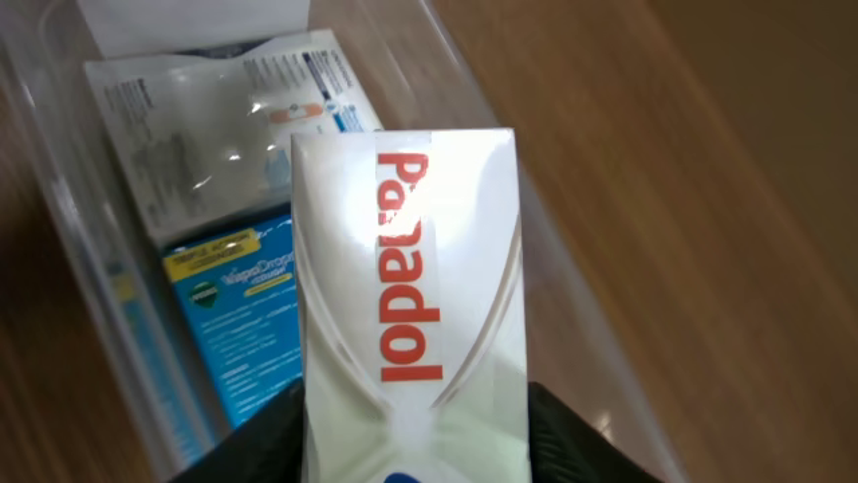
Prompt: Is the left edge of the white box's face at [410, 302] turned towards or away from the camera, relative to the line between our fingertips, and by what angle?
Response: Towards the camera by 5°.

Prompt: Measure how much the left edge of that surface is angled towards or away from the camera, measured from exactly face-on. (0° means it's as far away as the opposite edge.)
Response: Towards the camera by 3°.

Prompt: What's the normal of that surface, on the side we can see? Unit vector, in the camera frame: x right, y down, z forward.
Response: [0.09, -0.16, -0.98]

